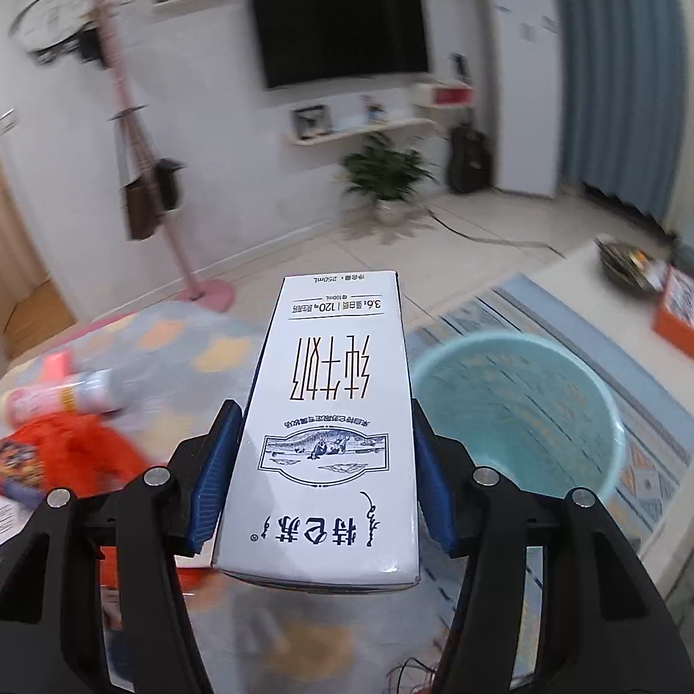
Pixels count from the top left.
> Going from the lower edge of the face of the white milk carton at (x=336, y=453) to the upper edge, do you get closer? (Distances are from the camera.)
nope
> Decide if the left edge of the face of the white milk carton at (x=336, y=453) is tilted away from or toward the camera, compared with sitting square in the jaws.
away
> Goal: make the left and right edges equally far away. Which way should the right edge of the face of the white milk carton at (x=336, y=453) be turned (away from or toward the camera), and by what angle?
turn it 8 degrees away from the camera
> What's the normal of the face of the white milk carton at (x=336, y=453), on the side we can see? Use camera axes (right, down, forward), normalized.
x=-0.10, y=-0.69, z=-0.71
